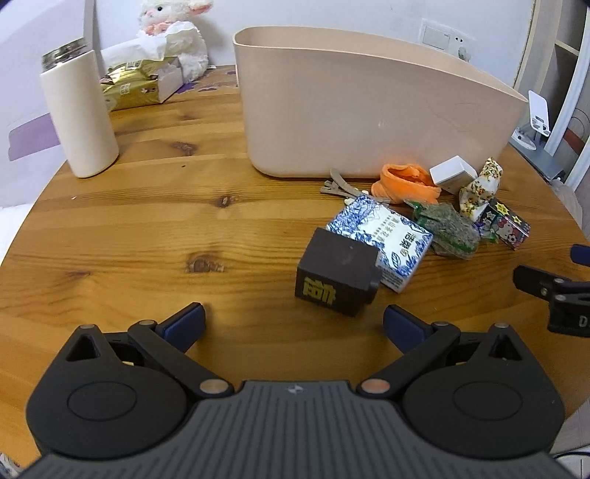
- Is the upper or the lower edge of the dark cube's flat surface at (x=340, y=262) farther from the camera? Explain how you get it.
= Normal (right, down, forward): [0.03, -0.64, -0.76]
Result: The upper edge.
